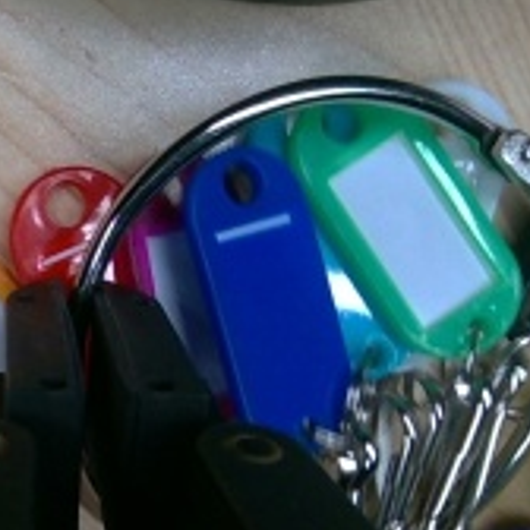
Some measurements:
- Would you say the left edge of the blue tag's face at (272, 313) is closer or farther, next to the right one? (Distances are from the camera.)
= closer
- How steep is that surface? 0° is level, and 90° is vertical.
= 11°
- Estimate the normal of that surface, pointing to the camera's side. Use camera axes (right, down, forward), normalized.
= (0.54, -0.04, -0.84)
